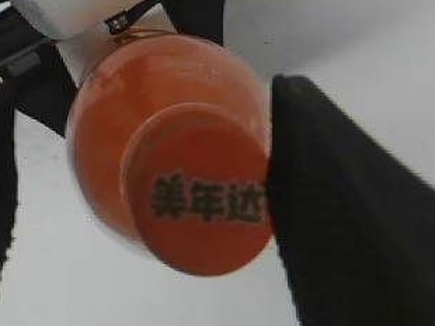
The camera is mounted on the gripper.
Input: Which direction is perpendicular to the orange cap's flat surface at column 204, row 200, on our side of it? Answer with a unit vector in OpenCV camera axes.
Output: (0.10, 0.11, -0.99)
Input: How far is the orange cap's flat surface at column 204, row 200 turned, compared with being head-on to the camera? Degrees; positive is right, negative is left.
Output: 5
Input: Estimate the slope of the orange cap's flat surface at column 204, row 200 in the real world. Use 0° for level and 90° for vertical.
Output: 4°
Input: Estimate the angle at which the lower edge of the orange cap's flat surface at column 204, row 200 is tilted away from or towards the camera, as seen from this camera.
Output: 9° away from the camera
